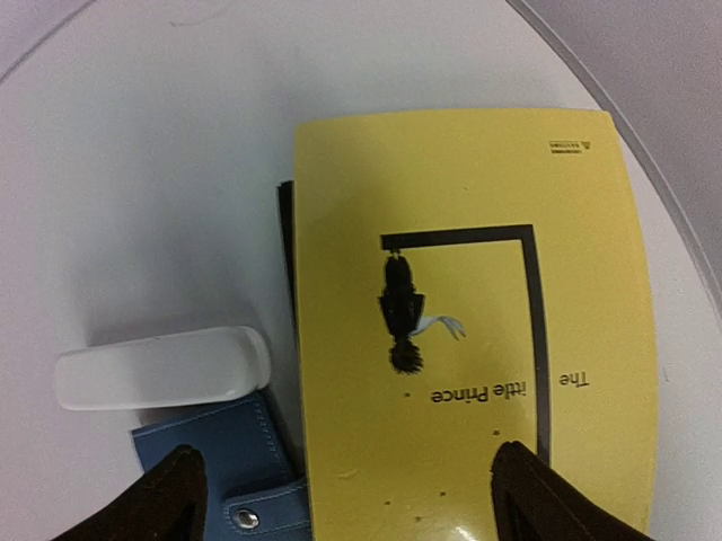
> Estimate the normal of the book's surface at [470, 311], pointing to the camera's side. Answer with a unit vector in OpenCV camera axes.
x=-0.08, y=-0.16, z=-0.98
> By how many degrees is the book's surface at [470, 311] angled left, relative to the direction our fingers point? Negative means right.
7
